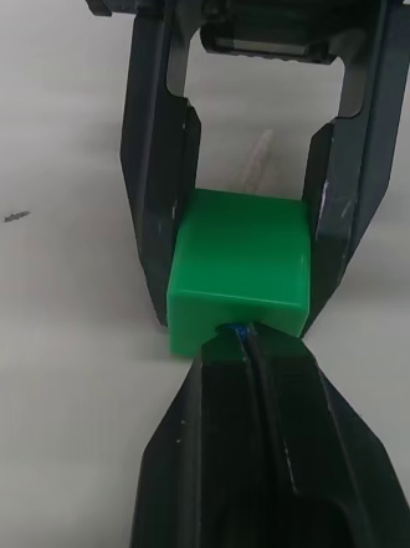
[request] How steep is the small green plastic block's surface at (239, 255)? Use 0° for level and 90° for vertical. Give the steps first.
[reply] Normal (right, down, forward): [0.01, -0.63, -0.78]
Up: [0.01, -0.60, -0.80]
Result: 2 degrees.
